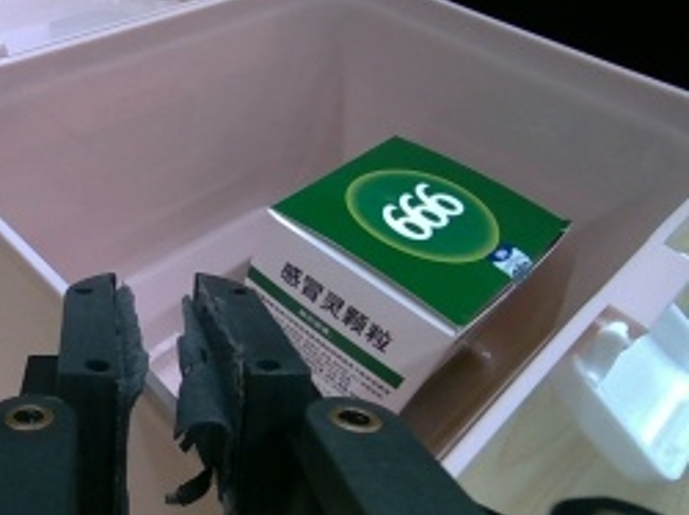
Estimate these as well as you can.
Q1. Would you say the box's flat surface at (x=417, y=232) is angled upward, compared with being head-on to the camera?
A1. Yes.

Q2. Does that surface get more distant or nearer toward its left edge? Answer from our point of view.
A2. Nearer.

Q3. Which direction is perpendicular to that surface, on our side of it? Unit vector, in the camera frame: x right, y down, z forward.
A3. [0.28, -0.71, -0.64]

